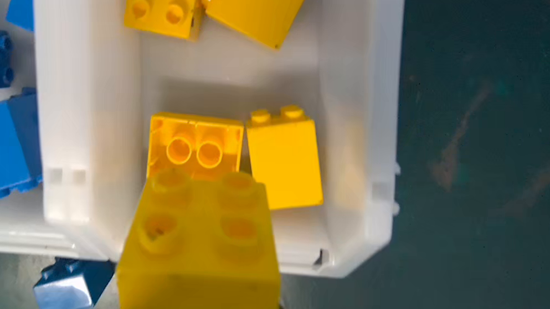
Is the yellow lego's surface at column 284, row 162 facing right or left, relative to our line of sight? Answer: right
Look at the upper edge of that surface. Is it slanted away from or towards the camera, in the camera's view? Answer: towards the camera
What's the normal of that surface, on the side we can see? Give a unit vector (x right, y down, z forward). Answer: [0.12, 0.20, -0.97]
